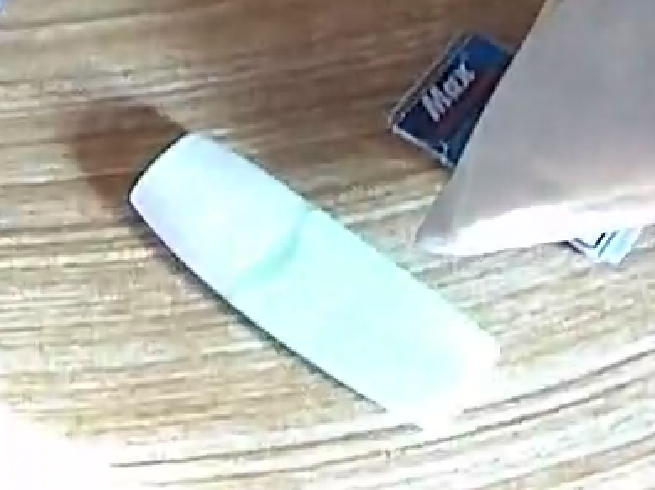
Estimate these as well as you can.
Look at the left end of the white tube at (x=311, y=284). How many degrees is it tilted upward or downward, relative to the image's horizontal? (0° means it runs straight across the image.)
upward by 37 degrees
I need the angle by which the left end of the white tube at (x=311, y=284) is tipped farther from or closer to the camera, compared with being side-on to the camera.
farther from the camera by 3 degrees
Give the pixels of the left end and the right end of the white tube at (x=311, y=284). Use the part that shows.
(x=157, y=156) and (x=475, y=398)
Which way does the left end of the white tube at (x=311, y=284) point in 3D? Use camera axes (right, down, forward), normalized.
(-0.77, -0.64, 0.07)
